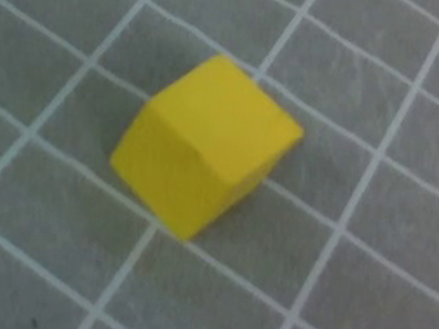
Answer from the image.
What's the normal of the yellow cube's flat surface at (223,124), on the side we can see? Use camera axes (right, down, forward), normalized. (0.40, -0.50, -0.77)
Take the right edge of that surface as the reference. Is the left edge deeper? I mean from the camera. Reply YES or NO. NO
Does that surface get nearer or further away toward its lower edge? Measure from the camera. nearer
